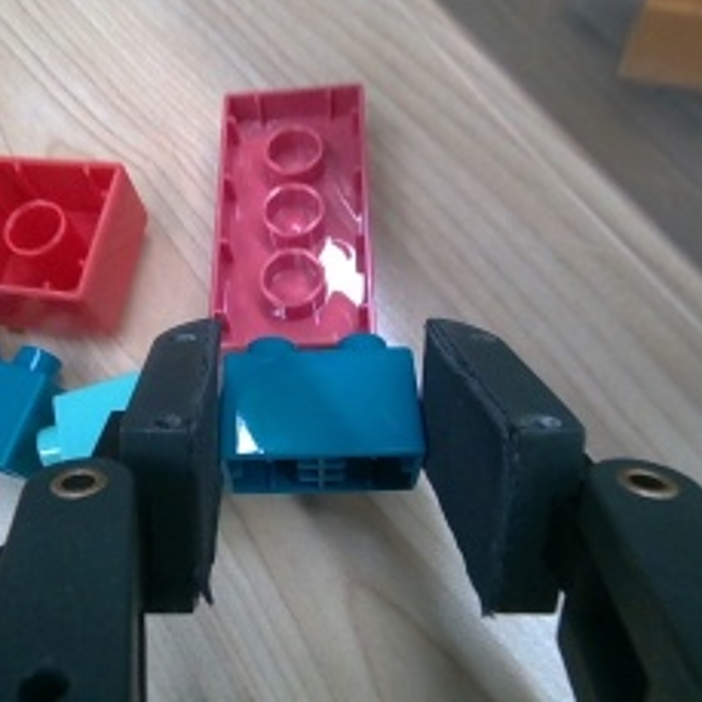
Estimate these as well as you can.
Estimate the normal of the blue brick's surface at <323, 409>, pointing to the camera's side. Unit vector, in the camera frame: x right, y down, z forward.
(0.09, -0.46, -0.88)
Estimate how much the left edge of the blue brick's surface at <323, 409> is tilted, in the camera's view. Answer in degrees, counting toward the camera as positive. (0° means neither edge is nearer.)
3
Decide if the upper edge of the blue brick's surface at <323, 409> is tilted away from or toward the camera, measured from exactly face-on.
Away from the camera.
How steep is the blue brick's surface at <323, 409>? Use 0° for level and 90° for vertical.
8 deg.
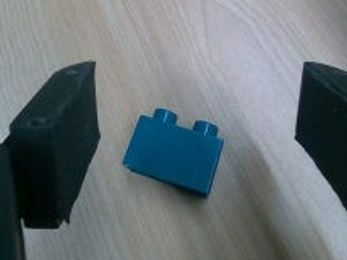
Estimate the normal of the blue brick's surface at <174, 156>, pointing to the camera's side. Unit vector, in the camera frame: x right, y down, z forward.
(-0.07, -0.22, -0.97)
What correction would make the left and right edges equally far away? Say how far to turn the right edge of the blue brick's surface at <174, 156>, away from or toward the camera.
Turn it 4 deg away from the camera.
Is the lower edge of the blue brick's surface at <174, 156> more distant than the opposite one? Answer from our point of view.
Nope.
